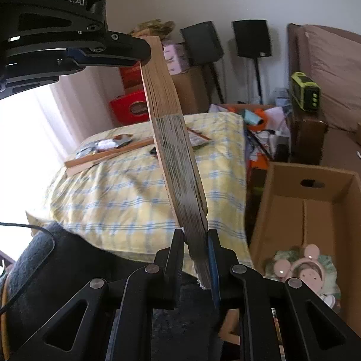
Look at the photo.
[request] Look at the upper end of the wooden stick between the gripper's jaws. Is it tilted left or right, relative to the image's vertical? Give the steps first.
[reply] Ends: upper column 146, row 36; lower column 211, row 287
Result: left
